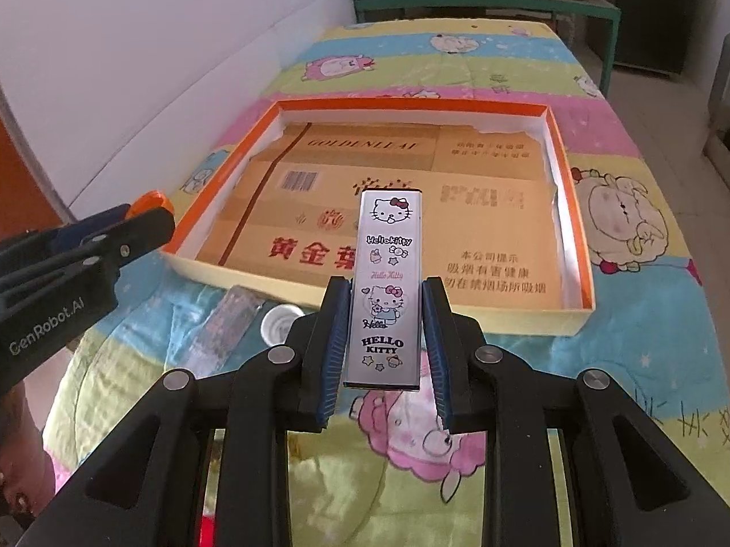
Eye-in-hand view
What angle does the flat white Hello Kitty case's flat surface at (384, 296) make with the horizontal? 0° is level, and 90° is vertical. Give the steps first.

Normal (right, down, forward): (-0.16, -0.36, -0.92)
Up: (-0.15, -0.57, -0.81)
Result: 14°

